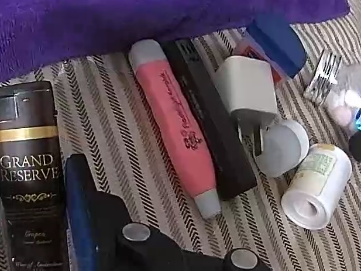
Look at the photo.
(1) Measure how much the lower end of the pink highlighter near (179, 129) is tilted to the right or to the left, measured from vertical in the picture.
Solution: right by 22 degrees
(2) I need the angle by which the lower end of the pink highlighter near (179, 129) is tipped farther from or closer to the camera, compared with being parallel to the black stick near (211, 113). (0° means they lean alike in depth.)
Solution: 0 degrees
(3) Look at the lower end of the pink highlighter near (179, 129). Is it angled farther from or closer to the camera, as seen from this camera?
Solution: closer
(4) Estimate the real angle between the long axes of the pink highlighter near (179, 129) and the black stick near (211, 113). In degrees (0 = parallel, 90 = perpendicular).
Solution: 1 degree
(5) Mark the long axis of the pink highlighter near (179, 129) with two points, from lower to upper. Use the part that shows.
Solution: (212, 218) and (140, 41)
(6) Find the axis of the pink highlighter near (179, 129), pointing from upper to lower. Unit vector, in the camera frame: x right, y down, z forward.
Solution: [0.39, 0.90, -0.19]
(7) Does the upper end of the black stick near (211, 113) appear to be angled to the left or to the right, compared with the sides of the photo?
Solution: left
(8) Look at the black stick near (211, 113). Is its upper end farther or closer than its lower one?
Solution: farther
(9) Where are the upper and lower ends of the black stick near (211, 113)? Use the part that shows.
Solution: (172, 36) and (244, 193)
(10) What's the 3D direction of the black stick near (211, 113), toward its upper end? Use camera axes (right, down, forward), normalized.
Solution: [-0.40, -0.90, 0.18]
